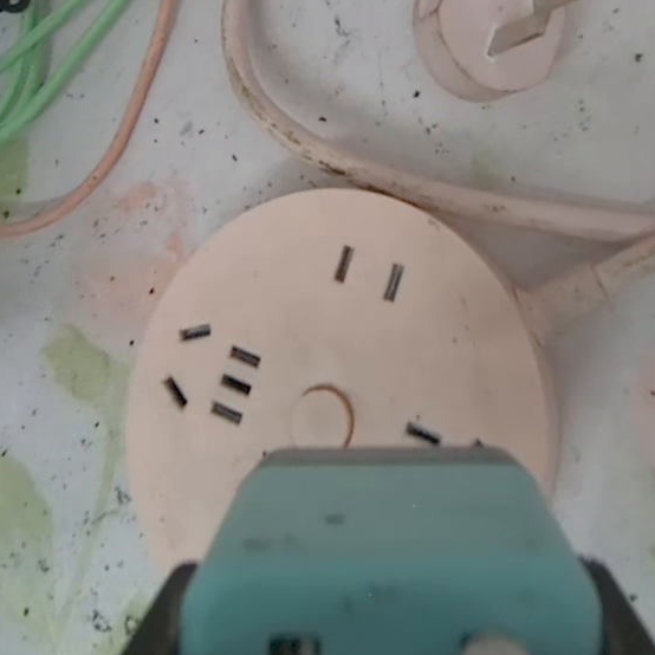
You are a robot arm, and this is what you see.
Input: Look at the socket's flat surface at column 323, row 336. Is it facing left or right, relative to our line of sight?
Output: left
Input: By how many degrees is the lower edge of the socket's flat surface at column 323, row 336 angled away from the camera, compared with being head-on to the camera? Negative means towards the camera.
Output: 0
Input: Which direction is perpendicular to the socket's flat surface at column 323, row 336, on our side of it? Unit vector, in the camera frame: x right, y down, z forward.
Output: (-0.34, -0.01, -0.94)
